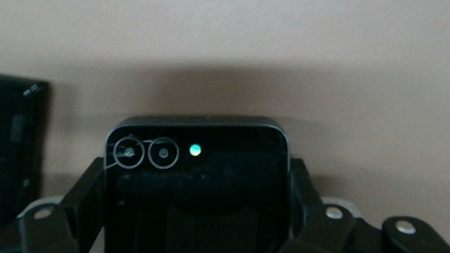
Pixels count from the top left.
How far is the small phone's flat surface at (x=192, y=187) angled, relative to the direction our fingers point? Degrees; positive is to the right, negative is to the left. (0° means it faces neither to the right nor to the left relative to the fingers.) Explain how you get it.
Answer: Normal (right, down, forward): (0.02, 0.18, -0.98)
Fingers: (-0.01, -0.33, 0.94)
Result: 1
